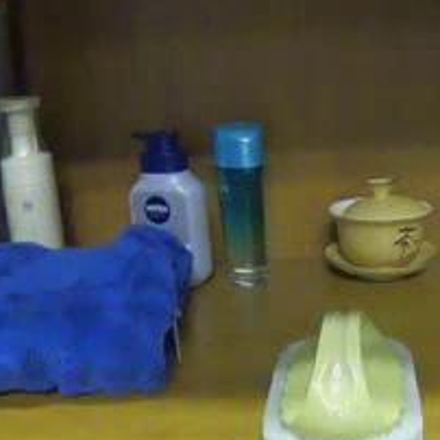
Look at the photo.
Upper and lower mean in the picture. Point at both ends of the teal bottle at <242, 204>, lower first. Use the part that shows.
<248, 286> and <236, 122>
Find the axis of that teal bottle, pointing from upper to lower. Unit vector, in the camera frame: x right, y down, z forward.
(0.08, 0.93, 0.36)
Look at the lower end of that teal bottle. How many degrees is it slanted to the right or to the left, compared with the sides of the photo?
4° right
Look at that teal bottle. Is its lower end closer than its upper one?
no
